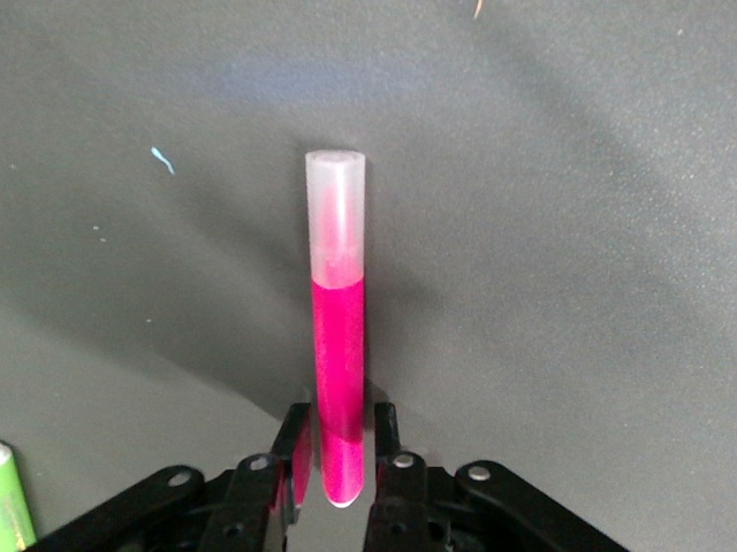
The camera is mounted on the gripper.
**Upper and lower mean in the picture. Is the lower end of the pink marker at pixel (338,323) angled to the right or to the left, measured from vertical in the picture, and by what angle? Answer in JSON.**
{"direction": "right", "degrees": 1}

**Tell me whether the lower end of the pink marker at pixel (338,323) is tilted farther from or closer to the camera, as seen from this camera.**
Farther.

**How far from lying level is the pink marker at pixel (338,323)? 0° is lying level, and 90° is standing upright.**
2 degrees.

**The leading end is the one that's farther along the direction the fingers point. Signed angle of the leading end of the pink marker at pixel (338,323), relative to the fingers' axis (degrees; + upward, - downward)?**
-70

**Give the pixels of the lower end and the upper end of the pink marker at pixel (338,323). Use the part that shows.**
(343,506) and (334,151)

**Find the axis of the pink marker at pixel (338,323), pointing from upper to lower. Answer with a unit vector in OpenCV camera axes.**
(-0.01, 0.91, 0.42)

